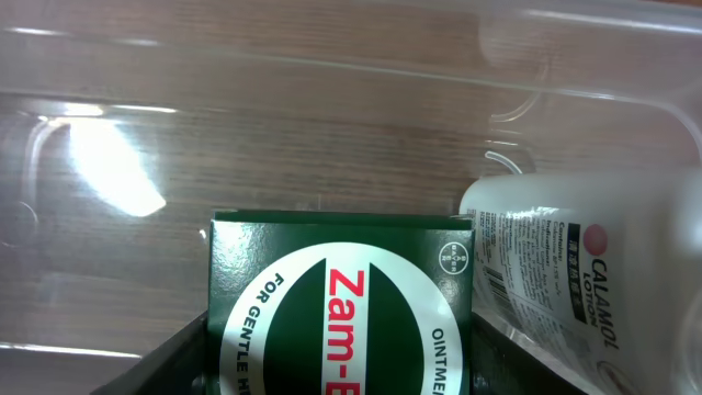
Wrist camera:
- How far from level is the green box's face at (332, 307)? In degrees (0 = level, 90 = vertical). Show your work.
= Normal (right, down, forward): [0.03, -0.04, -1.00]
Up: [0.03, 0.04, -1.00]
Result: 5 degrees
